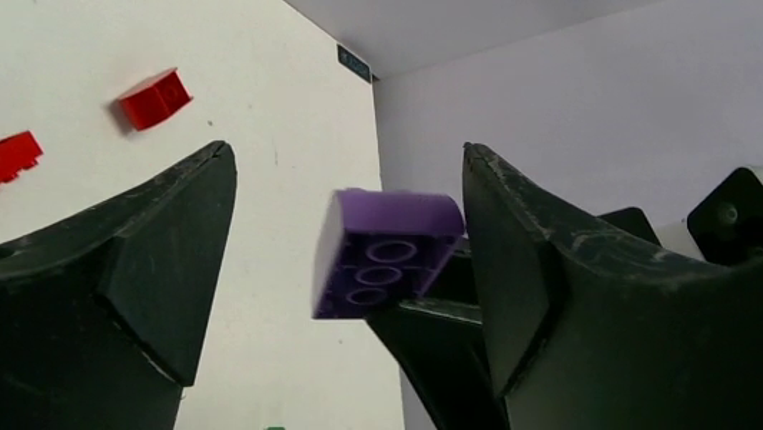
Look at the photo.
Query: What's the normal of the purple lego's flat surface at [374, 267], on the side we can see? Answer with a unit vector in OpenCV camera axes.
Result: [0.09, 0.86, -0.51]
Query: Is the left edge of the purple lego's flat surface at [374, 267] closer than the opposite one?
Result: yes
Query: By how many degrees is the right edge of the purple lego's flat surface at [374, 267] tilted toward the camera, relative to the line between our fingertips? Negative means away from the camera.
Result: -5
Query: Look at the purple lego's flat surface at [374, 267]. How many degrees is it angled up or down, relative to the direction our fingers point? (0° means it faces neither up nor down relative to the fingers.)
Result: 4° up
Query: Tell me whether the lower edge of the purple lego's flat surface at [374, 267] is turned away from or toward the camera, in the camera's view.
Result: away
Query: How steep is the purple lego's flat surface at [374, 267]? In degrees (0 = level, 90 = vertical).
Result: 80°
